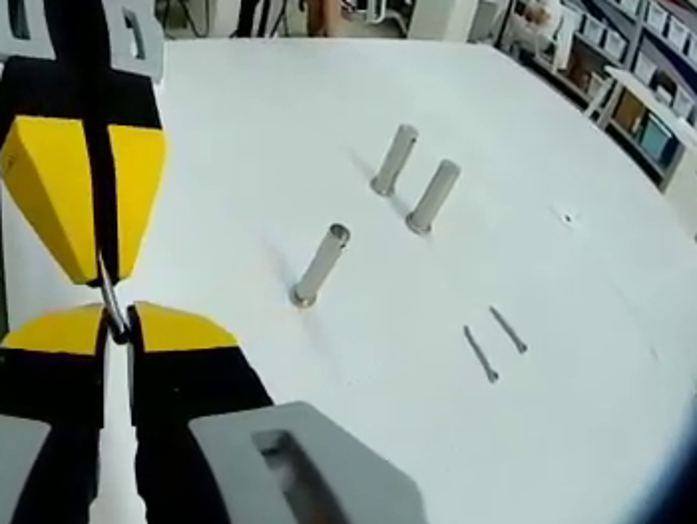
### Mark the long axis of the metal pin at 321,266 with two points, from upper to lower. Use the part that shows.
343,225 and 297,305

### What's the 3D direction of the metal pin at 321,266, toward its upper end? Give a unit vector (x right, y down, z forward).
[0.39, -0.63, -0.67]

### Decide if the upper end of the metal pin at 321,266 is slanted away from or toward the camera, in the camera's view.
toward

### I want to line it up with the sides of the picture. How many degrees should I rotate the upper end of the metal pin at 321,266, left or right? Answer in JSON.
{"turn": "left", "degrees": 30}

